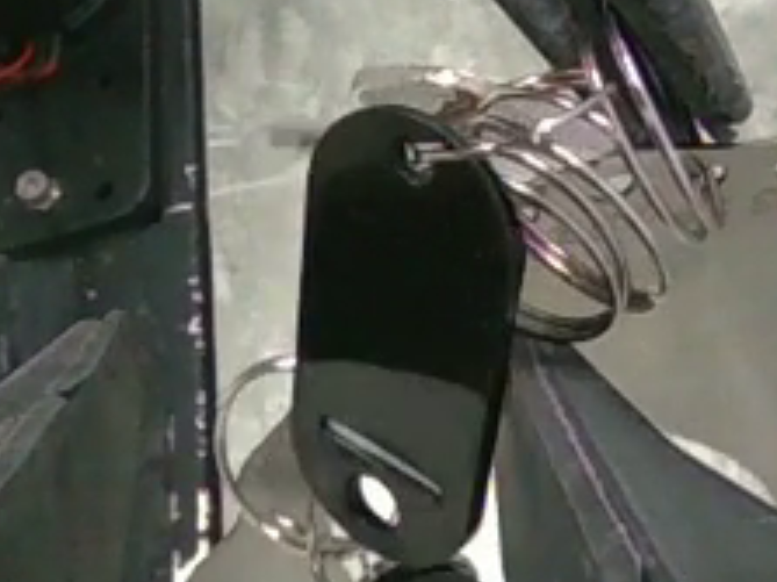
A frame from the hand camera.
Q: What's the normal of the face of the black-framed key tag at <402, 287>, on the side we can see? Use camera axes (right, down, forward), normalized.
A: [-0.49, 0.35, -0.80]
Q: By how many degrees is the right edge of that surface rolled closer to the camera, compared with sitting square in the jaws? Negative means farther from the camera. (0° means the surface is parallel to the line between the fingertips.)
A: 29
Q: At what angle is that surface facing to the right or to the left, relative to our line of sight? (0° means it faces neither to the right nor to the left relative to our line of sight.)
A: Left by 31 degrees.
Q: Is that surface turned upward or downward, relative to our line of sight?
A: Down.
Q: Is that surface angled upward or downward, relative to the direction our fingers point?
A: Up.
